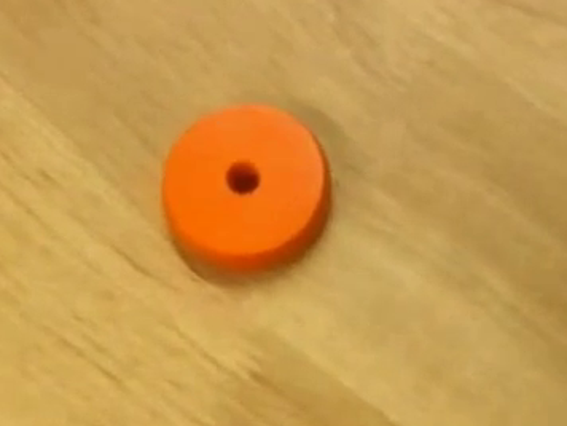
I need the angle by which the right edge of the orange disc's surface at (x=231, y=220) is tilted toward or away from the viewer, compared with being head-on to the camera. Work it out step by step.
Normal (right, down, forward): (-0.09, -0.33, -0.94)
Result: 8 degrees toward
